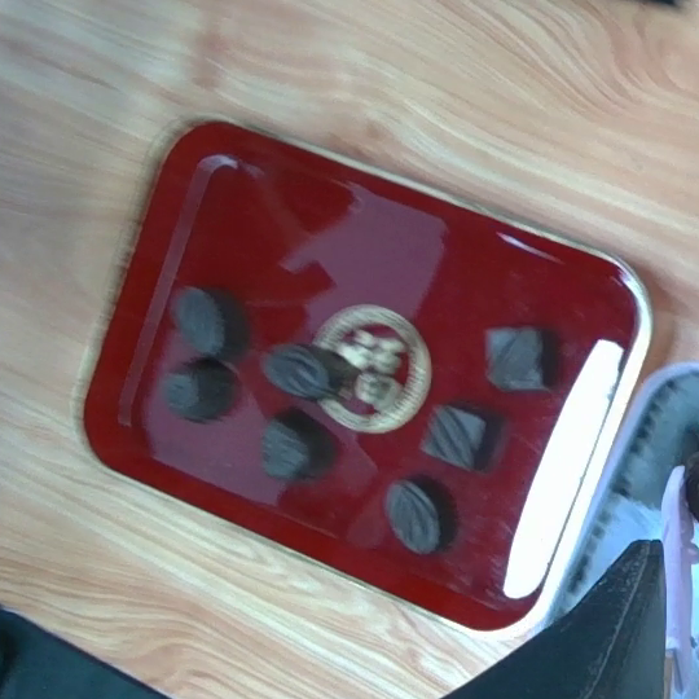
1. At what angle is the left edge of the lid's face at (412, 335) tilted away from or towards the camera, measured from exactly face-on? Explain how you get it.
Normal (right, down, forward): (-0.53, -0.12, -0.84)
Result: Away from the camera by 28°.
